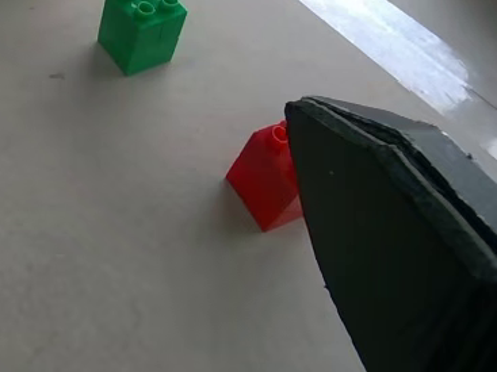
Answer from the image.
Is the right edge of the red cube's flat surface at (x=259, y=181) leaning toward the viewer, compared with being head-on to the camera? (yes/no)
Yes
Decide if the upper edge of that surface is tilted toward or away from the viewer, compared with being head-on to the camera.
Toward the viewer
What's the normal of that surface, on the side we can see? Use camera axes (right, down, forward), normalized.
x=-0.73, y=0.32, z=-0.61
